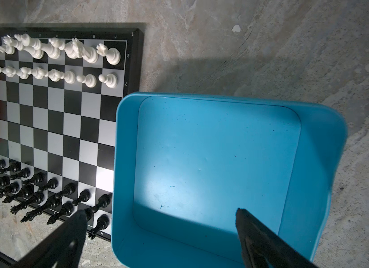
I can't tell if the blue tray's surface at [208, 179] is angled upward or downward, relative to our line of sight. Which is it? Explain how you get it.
Normal (right, down, forward): [-0.13, 0.14, -0.98]
Result: downward

